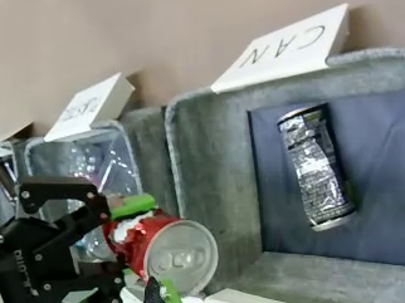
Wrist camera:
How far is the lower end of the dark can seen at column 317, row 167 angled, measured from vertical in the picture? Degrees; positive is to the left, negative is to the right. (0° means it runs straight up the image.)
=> -18
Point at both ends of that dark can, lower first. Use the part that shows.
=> column 334, row 227 and column 297, row 109
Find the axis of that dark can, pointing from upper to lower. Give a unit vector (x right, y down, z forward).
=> x=0.33, y=0.94, z=-0.11
